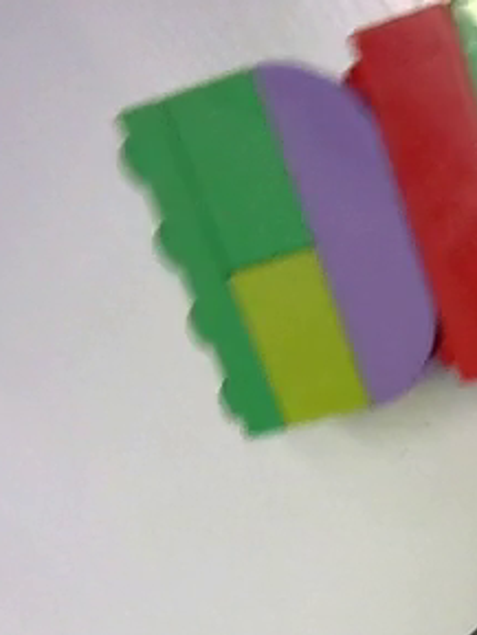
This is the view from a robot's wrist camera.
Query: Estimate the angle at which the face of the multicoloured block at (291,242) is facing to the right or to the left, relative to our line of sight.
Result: To the left by 29 degrees.
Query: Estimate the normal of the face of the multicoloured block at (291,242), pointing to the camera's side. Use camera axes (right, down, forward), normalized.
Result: x=-0.52, y=0.13, z=-0.84
